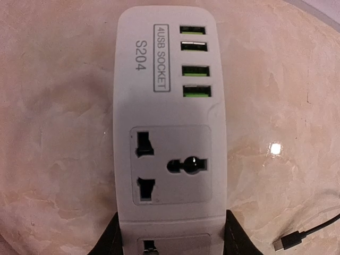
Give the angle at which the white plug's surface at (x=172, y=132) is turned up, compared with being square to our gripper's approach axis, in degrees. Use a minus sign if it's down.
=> 29
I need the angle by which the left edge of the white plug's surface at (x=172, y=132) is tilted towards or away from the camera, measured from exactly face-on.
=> 4° towards
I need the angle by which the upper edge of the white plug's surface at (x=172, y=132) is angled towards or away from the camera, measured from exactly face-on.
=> 2° away
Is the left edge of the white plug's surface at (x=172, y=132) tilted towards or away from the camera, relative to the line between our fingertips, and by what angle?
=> 4° towards
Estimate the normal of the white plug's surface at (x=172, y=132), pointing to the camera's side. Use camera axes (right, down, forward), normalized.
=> x=0.06, y=-0.05, z=-1.00
